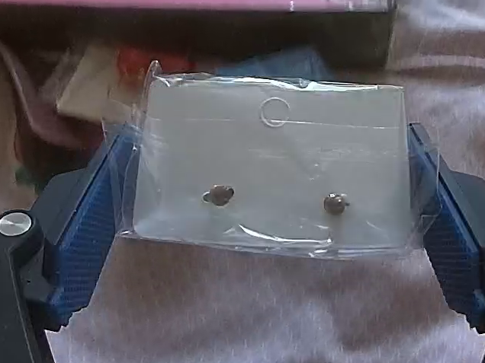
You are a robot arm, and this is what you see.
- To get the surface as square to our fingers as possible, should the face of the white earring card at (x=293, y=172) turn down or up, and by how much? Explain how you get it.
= Normal (right, down, forward): x=-0.10, y=-0.15, z=-0.98
Fingers: x=0.05, y=-0.58, z=0.81
Result: Turn it down by 44 degrees
